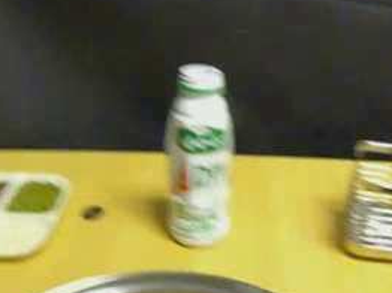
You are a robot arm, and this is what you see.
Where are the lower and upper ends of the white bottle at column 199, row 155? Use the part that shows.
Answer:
column 199, row 245 and column 201, row 65
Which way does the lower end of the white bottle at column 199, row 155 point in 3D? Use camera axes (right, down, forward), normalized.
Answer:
x=-0.01, y=0.94, z=0.33
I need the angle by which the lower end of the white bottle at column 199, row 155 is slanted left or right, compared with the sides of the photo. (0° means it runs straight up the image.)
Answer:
left by 1 degree
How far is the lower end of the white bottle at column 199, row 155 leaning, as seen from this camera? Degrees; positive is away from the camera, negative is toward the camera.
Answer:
22
